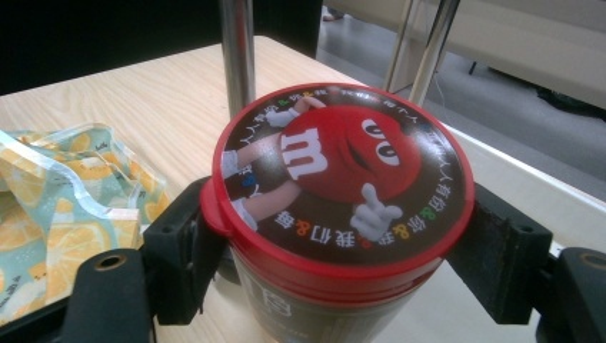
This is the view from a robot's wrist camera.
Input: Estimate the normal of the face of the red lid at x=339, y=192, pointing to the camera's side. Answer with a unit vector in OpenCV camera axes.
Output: x=0.04, y=-0.62, z=-0.78
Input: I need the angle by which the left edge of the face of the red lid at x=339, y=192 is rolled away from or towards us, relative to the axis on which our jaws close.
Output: towards by 2 degrees
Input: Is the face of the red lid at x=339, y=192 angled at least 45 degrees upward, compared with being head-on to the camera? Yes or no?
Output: no
